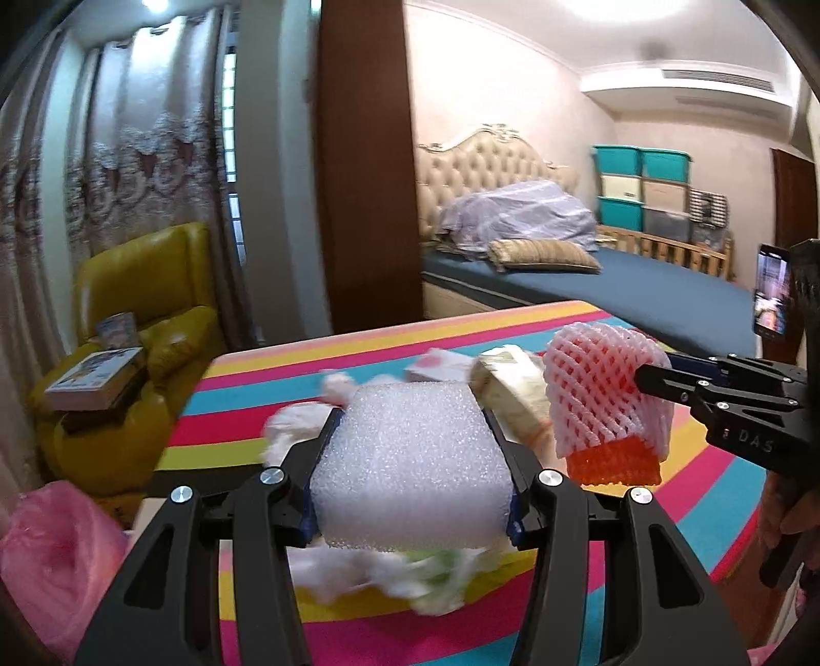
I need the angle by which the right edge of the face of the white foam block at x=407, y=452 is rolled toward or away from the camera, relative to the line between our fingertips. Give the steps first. Normal (right, down, forward): [-0.03, -0.96, -0.29]
Line between the fingertips: [1.00, 0.01, 0.00]
Result: toward by 2 deg
